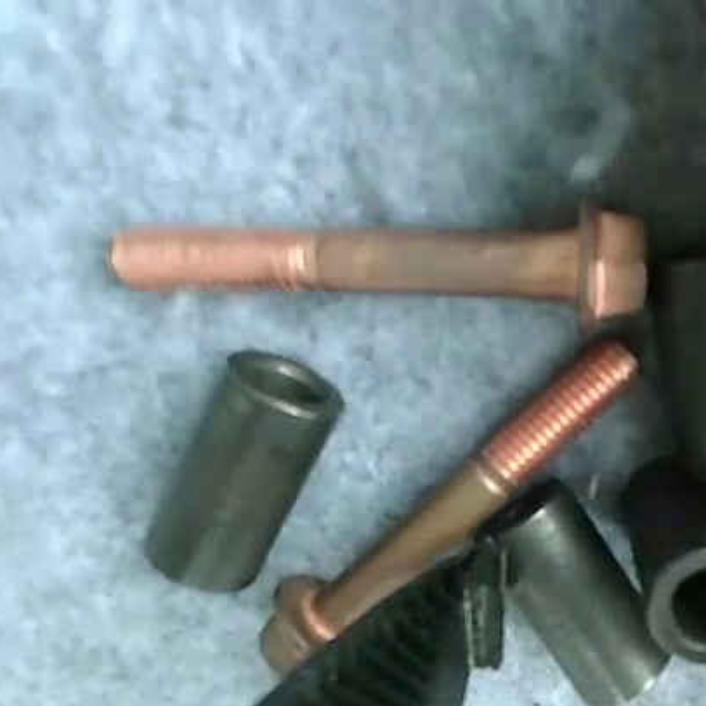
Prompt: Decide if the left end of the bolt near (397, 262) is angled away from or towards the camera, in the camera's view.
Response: away from the camera

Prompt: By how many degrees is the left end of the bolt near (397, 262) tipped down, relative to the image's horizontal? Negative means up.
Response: -1

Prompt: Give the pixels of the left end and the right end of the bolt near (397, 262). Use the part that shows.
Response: (109, 256) and (647, 266)

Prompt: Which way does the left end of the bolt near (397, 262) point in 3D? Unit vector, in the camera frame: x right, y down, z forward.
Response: x=-0.95, y=-0.01, z=0.31

